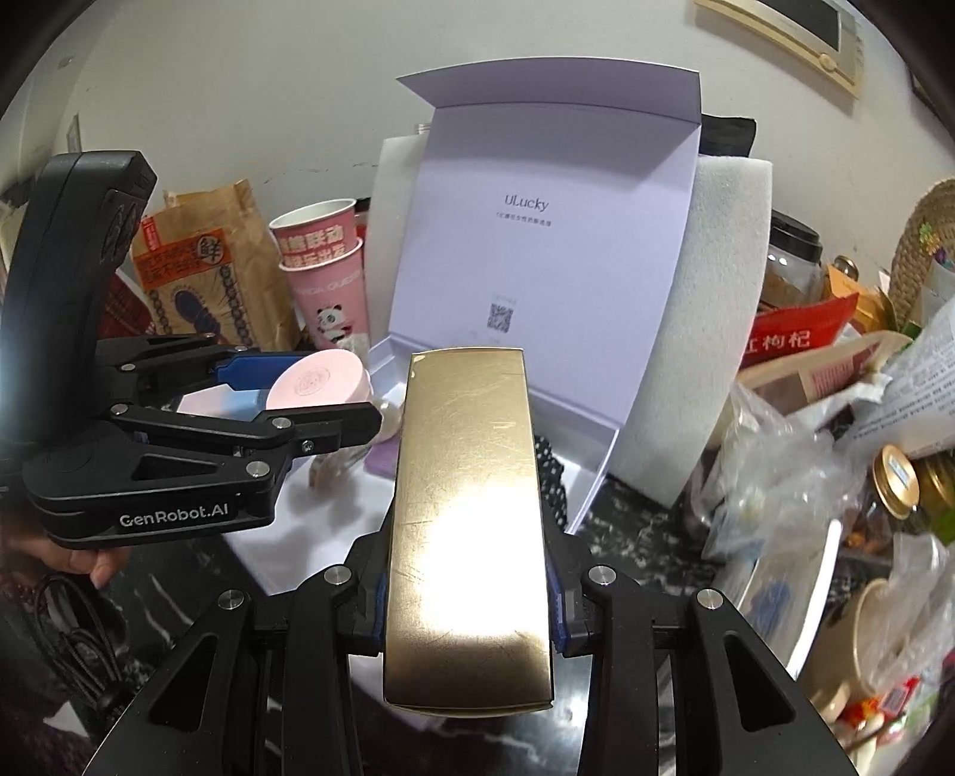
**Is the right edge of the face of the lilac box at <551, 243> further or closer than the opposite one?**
closer

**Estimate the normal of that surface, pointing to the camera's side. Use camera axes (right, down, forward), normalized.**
(-0.53, 0.19, -0.83)

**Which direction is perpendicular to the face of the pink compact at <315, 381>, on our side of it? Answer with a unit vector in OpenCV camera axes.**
(-0.11, -0.68, -0.73)

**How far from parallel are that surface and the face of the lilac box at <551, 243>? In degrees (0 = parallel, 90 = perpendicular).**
58 deg

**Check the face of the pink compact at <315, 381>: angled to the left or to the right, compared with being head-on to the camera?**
left

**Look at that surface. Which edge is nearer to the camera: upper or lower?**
lower

